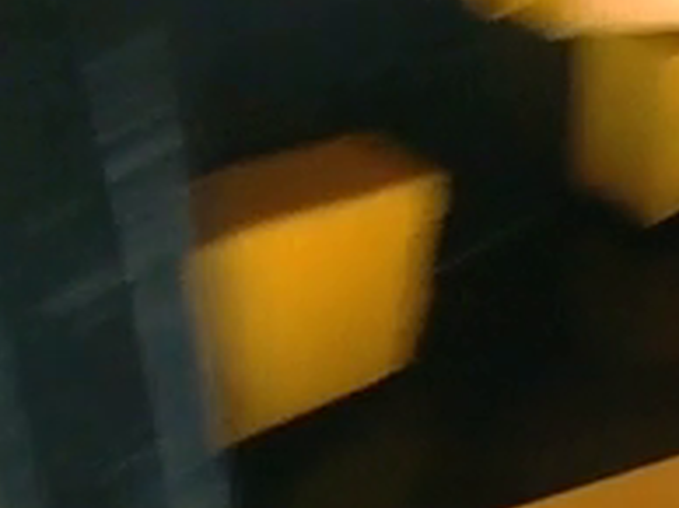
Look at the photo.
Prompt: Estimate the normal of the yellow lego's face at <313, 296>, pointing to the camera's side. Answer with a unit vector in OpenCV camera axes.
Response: x=0.65, y=0.42, z=-0.64

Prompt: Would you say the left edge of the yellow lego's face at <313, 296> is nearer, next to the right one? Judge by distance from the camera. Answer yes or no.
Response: yes

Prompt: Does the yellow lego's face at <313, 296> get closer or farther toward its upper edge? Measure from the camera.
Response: closer

